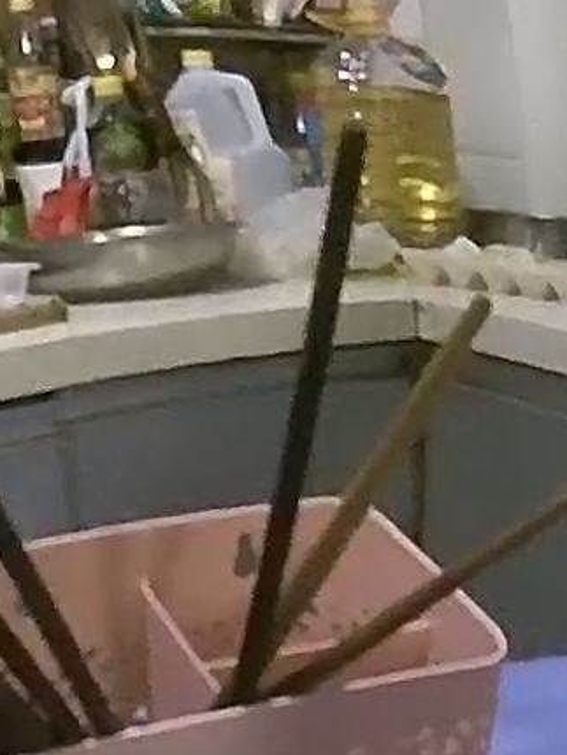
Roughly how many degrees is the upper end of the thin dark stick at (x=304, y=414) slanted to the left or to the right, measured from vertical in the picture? Right by 11°
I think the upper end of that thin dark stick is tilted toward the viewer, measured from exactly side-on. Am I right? Yes
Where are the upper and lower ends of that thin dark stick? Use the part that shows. (x=355, y=122) and (x=240, y=711)
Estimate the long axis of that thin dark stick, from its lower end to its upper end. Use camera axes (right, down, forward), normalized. (0.17, -0.87, -0.46)
